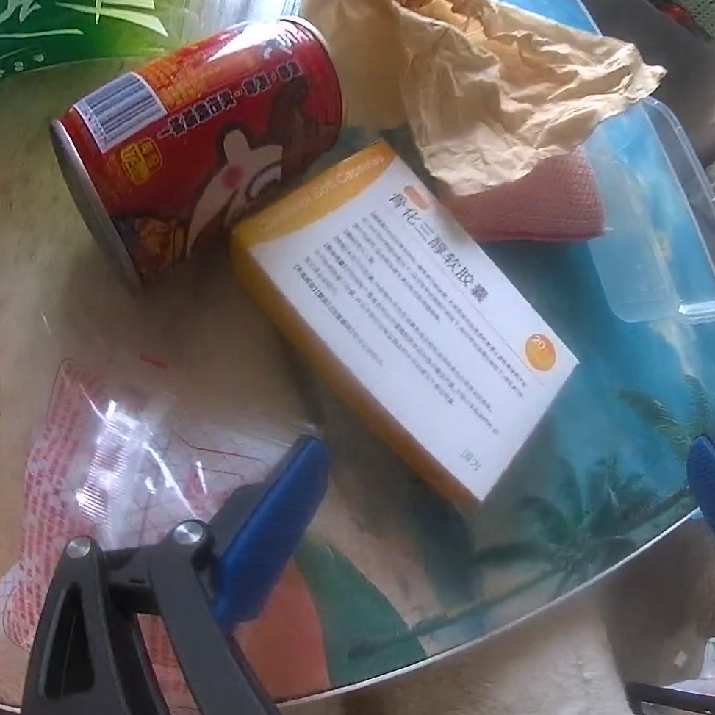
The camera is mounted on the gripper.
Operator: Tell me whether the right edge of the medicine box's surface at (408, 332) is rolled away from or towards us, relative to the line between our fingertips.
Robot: away
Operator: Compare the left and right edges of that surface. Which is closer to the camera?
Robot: left
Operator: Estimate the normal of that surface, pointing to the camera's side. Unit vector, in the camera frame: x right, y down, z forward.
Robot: [0.23, -0.24, -0.94]
